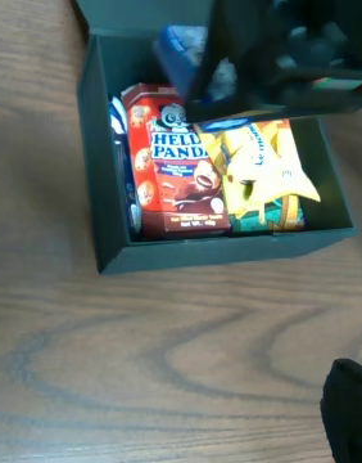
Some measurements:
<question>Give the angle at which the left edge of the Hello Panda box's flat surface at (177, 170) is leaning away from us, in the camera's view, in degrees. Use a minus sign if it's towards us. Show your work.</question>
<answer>Normal (right, down, forward): [0.30, -0.32, -0.90]
Result: -19</answer>
